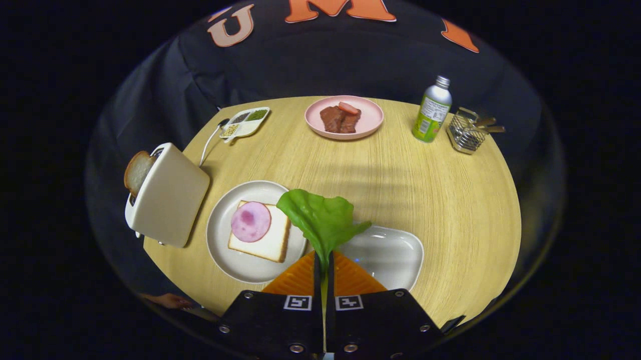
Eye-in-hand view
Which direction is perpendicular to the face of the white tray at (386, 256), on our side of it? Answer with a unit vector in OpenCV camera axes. x=-0.15, y=-0.48, z=-0.86
